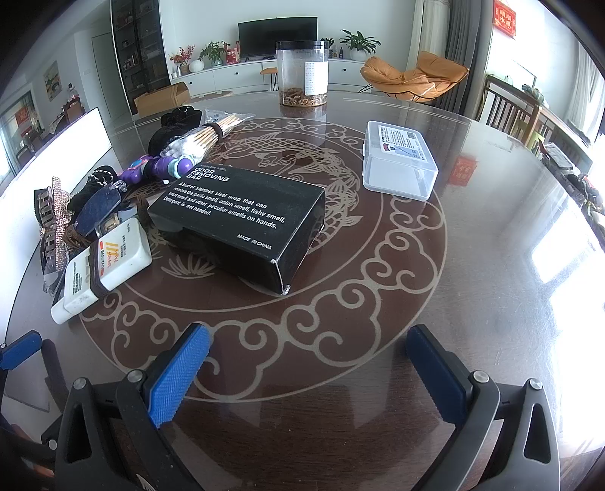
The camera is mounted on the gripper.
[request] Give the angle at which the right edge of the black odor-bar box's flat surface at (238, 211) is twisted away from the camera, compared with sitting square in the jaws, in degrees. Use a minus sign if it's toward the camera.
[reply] -1
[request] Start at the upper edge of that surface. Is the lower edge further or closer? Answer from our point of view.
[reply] closer
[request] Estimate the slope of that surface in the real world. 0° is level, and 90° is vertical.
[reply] 1 degree
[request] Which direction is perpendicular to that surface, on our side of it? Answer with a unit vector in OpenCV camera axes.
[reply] x=-0.02, y=-0.62, z=-0.79
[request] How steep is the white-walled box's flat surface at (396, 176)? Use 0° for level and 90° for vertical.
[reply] 82 degrees
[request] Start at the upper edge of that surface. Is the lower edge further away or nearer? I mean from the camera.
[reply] further away
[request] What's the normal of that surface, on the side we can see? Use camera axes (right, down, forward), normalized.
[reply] x=-0.23, y=0.66, z=-0.71
